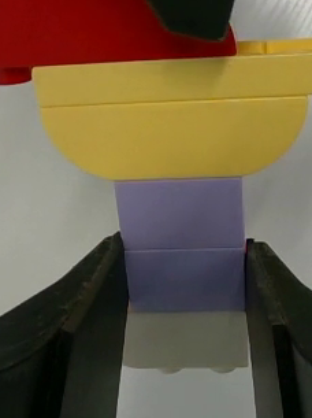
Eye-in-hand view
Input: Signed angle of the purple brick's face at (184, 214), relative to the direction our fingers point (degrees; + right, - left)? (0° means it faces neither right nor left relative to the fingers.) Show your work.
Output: Normal (right, down, forward): [-0.13, 0.43, -0.90]
Fingers: [0.06, -0.79, 0.61]
Result: -3
